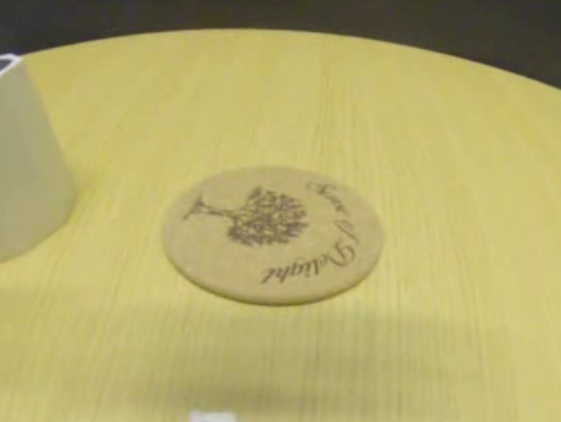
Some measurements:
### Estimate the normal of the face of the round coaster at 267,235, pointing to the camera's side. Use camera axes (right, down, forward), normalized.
x=0.03, y=-0.75, z=-0.66

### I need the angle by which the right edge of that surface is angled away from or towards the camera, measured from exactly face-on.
1 degree away from the camera

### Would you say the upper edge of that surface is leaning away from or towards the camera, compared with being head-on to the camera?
Away from the camera

